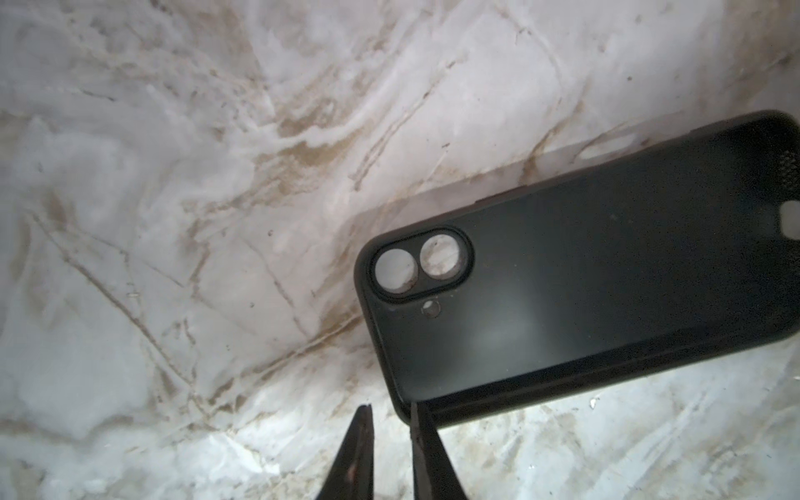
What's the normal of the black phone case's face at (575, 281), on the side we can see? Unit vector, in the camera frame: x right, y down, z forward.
x=-0.04, y=0.09, z=-0.99
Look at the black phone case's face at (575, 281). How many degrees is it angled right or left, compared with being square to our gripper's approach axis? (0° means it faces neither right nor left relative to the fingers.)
5° left
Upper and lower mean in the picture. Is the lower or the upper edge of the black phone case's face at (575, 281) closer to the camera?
The upper edge
